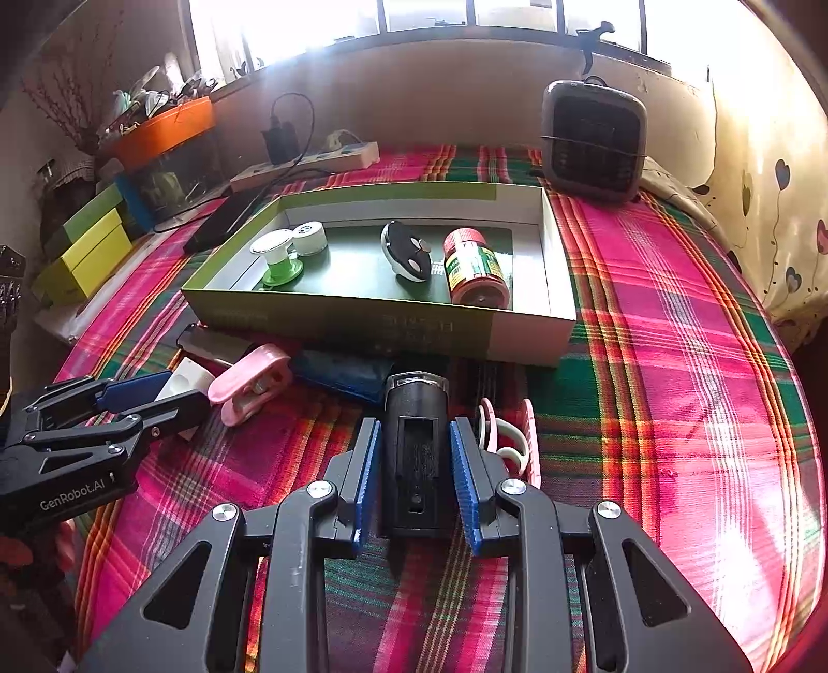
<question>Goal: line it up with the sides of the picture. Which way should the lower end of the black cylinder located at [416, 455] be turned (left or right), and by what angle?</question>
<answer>Turn it 1 degree left</answer>
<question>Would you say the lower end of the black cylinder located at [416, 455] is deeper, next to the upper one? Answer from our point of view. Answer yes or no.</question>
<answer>No</answer>
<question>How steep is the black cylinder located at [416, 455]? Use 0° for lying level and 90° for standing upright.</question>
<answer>10 degrees</answer>
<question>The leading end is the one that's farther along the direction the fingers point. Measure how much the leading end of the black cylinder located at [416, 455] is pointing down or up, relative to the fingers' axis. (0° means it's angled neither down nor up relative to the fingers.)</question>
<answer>44 degrees up</answer>
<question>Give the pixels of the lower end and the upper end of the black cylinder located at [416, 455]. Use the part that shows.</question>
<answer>[417, 538] and [414, 371]</answer>
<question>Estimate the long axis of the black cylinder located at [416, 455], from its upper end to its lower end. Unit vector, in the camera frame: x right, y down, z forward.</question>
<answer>x=0.02, y=0.84, z=-0.54</answer>
